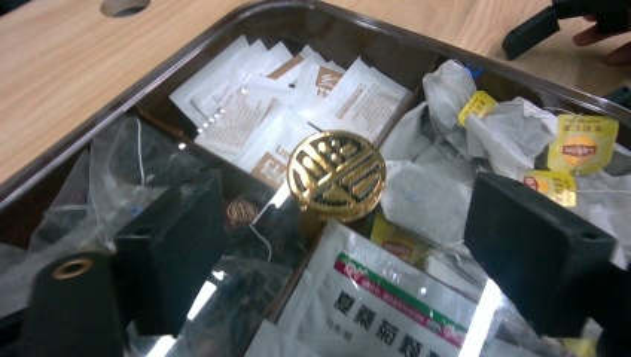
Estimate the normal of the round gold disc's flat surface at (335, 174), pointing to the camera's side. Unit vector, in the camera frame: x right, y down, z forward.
x=-0.03, y=-0.52, z=-0.85
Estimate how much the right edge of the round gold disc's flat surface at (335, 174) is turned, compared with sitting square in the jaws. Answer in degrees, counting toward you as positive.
2
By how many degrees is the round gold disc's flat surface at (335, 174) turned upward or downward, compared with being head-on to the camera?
Up by 32°
